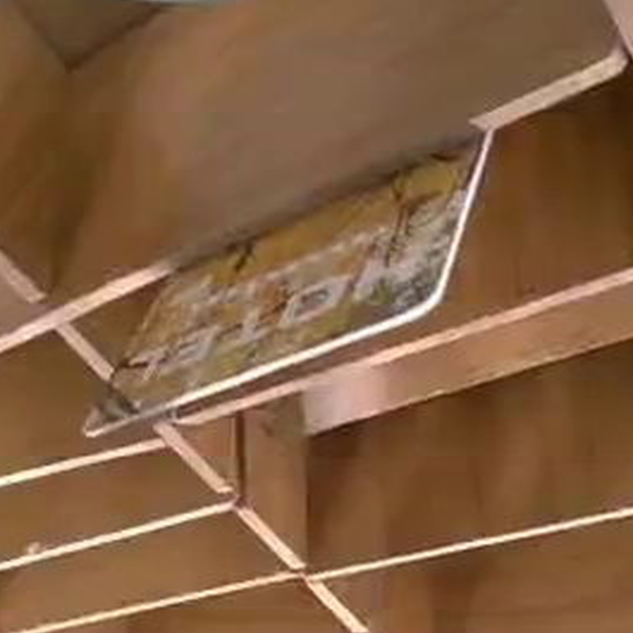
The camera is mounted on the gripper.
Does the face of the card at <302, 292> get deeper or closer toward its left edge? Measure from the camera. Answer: Deeper.
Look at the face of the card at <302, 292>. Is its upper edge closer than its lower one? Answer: Nope.
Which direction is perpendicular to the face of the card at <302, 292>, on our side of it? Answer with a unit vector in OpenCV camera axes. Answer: x=-0.52, y=-0.76, z=-0.39
